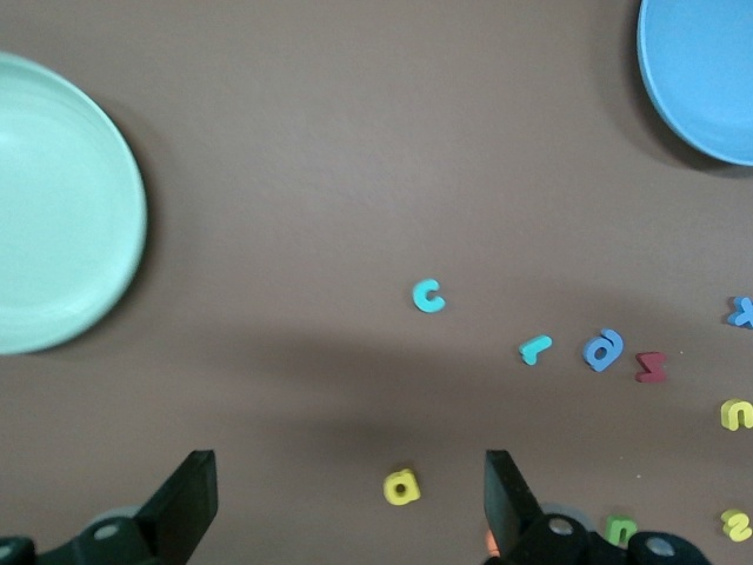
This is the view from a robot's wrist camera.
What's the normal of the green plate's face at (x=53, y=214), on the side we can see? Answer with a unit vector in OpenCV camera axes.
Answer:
(0.04, 0.05, -1.00)
